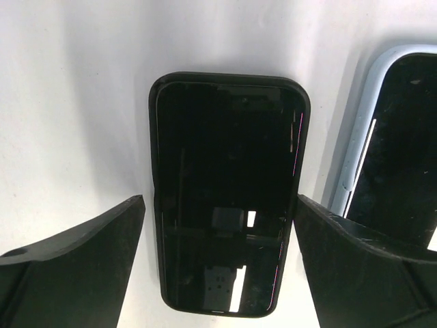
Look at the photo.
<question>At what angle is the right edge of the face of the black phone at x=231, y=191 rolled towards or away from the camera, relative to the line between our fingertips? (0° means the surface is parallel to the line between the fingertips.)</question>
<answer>4° towards</answer>
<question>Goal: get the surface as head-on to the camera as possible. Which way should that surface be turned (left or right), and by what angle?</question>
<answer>turn it 2° right</answer>
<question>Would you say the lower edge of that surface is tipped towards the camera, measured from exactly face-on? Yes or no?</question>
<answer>no</answer>
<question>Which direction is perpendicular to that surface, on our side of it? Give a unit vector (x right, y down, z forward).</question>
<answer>x=-0.07, y=0.36, z=-0.93</answer>
